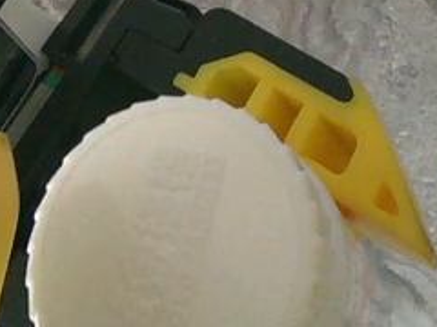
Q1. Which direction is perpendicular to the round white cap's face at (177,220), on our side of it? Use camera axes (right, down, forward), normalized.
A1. x=-0.11, y=-0.27, z=-0.96

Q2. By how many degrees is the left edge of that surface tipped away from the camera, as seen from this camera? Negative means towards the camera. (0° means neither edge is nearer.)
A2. 9

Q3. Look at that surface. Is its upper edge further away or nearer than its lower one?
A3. Further away.

